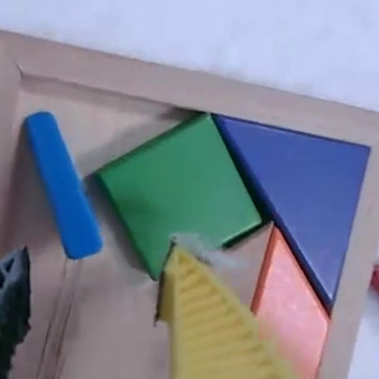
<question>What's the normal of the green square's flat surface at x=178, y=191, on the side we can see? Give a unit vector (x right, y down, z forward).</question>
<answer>(0.31, 0.09, -0.95)</answer>
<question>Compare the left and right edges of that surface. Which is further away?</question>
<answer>Right</answer>
